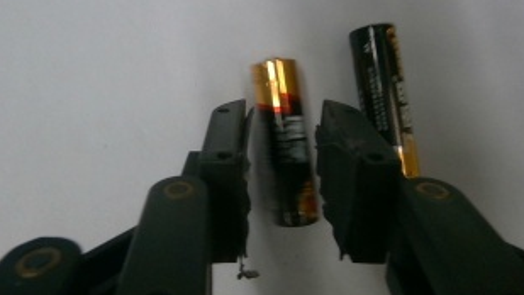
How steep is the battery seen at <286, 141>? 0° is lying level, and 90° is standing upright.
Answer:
2°
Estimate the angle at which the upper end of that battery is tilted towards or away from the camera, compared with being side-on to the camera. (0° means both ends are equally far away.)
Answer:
towards the camera by 2°
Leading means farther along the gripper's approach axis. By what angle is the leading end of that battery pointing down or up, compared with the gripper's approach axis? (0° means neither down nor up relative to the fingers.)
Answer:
up by 69°
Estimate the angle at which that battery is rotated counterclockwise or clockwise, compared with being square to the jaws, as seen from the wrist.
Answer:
counterclockwise by 10°
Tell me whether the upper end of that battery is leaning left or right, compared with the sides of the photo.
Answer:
left
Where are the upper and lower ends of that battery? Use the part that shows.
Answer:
<273, 58> and <299, 226>
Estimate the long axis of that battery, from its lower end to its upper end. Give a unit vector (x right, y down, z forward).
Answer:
(-0.15, -0.99, -0.04)
